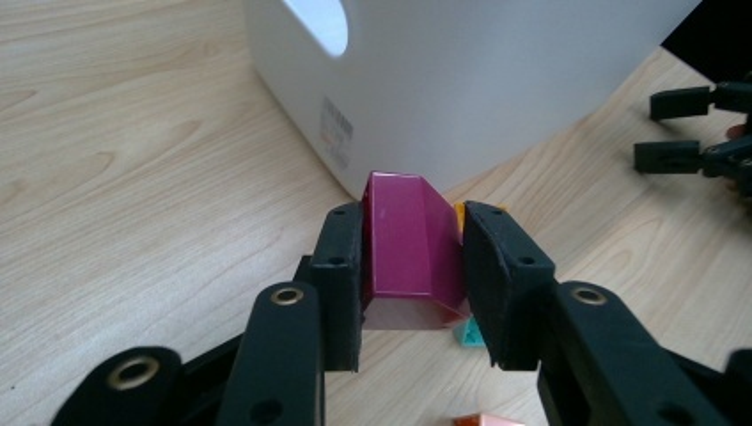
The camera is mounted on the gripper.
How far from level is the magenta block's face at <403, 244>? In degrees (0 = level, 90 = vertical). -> 5 degrees
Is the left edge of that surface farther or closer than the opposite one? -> closer
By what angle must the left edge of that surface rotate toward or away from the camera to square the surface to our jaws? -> turn it 7 degrees away from the camera
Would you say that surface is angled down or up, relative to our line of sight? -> up
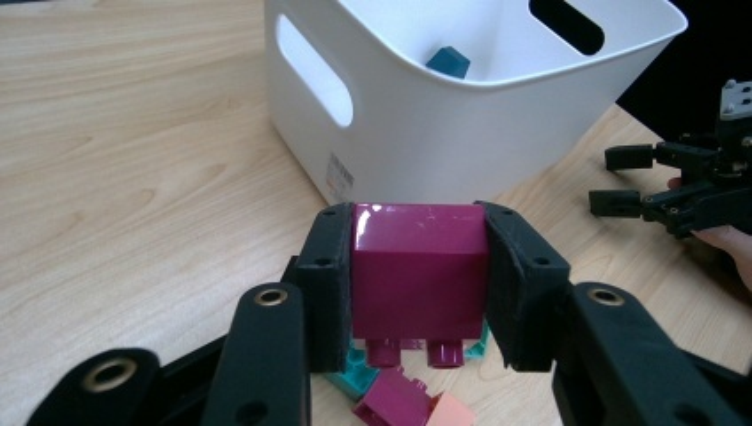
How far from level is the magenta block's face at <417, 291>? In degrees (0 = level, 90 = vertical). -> 53 degrees
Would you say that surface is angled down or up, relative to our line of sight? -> down
